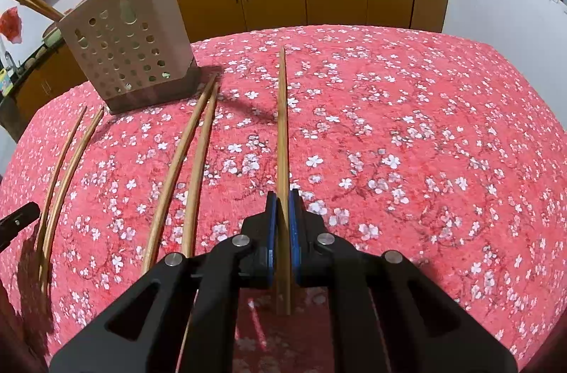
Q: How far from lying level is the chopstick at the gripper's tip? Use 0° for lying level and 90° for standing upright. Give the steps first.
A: Ends: upper <282, 47>; lower <284, 315>
Axis, lower to upper (right, down, forward): [-0.01, -0.87, 0.50]
Up: [-0.08, -0.47, -0.88]
Result: 2°
